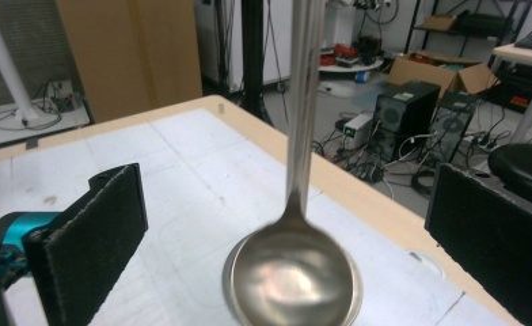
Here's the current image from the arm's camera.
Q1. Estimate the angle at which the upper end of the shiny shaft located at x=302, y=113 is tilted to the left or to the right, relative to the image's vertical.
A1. 3° right

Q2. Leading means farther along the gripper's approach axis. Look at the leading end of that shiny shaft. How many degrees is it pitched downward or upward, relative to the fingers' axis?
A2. 70° down

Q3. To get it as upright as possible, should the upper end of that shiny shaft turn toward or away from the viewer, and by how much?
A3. turn it 6° away from the viewer

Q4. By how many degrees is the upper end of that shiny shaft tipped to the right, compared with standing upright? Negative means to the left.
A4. -1

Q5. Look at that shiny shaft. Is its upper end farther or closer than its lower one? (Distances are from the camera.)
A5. closer

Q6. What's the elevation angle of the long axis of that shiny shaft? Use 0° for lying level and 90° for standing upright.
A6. 84°

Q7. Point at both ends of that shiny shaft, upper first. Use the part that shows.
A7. x=308, y=0 and x=296, y=214

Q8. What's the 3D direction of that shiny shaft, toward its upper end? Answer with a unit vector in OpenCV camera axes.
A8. [-0.02, -0.79, -0.62]

